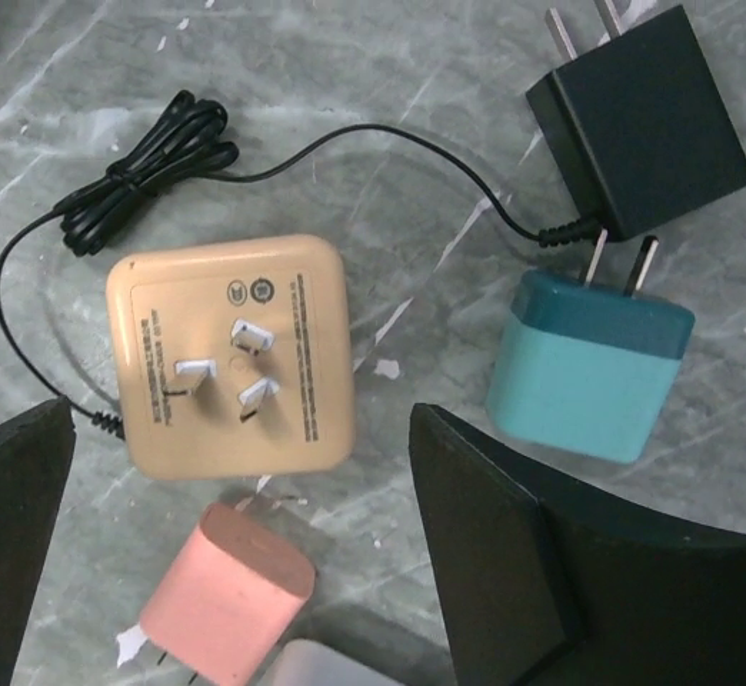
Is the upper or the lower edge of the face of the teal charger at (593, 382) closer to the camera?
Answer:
upper
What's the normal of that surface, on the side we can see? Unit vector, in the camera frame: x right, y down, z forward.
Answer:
(-0.03, 0.30, -0.95)
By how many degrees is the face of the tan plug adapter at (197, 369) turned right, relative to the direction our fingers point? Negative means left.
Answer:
-5
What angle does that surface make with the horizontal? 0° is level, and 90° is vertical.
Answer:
5 deg
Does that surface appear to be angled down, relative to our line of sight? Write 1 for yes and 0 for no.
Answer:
1
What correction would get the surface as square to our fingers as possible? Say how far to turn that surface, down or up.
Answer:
turn it down by 41 deg
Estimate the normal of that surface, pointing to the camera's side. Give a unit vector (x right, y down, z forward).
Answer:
(0.09, 0.16, -0.98)
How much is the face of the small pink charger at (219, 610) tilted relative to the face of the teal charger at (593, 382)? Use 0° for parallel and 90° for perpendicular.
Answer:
9 deg
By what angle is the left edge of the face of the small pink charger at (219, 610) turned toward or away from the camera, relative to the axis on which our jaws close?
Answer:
away by 10 deg
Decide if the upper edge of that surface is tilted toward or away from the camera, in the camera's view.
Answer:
toward
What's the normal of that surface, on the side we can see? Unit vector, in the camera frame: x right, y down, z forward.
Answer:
(-0.01, 0.15, -0.99)
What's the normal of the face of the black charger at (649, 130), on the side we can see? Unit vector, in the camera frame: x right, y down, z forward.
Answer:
(0.02, 0.15, -0.99)
